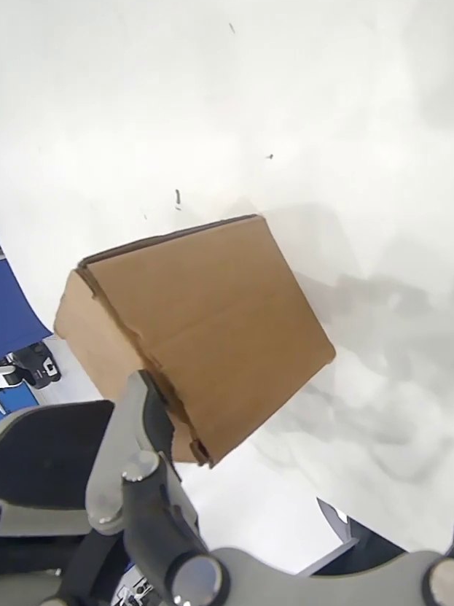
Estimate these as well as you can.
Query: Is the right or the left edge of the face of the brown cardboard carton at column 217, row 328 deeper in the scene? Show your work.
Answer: Normal (right, down, forward): x=0.48, y=-0.24, z=-0.85
Result: the right edge
